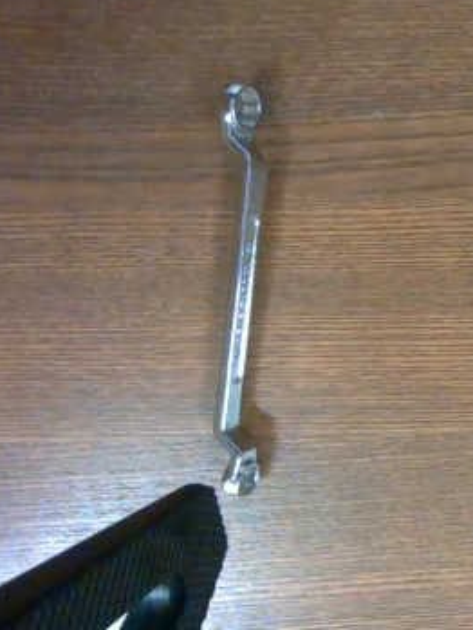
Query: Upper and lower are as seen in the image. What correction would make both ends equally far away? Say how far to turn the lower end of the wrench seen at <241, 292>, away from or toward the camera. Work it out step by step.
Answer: Ends: lower <225, 497>; upper <258, 88>
Axis, upper to lower (right, down, forward): (-0.07, 0.99, 0.16)
Result: turn it 8 deg toward the camera
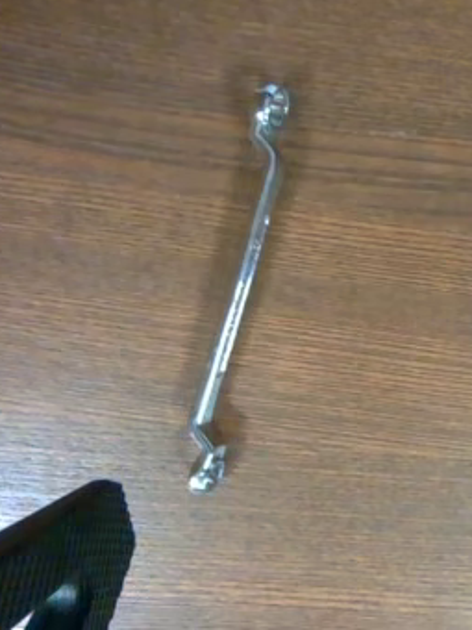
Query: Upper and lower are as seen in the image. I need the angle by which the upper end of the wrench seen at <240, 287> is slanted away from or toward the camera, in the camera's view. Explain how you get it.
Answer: Ends: upper <292, 89>; lower <187, 492>
Axis, lower to upper (right, down, forward): (0.24, -0.96, -0.14)
Result: 6 deg toward
